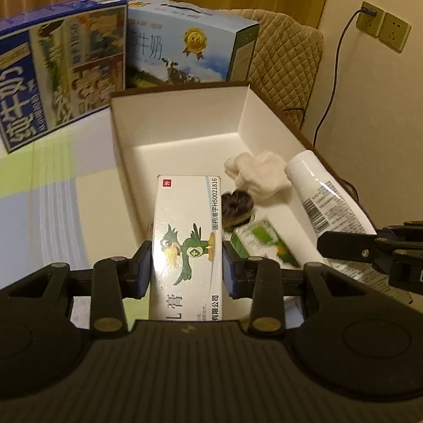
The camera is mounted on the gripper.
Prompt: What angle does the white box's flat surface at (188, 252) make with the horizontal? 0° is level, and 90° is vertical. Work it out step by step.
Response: Normal (right, down, forward): x=0.07, y=-0.36, z=-0.93
Up: x=0.19, y=-0.57, z=-0.80
Result: 16°

